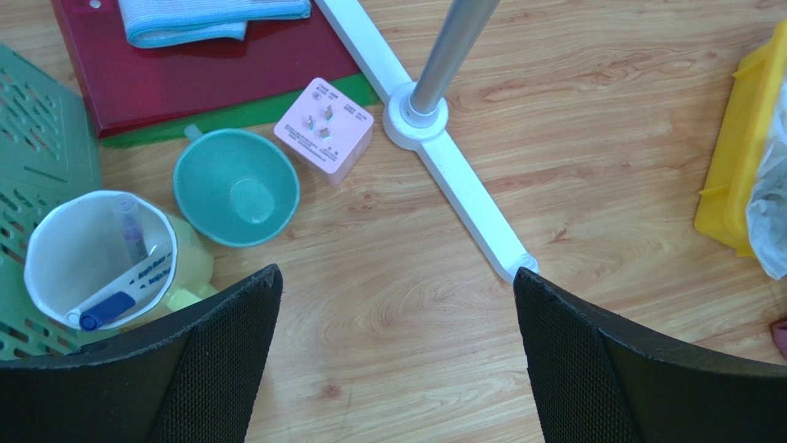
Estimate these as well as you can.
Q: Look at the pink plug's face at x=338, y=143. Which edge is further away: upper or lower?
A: upper
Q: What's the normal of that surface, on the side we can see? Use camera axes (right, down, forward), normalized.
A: (0.09, -0.10, -0.99)
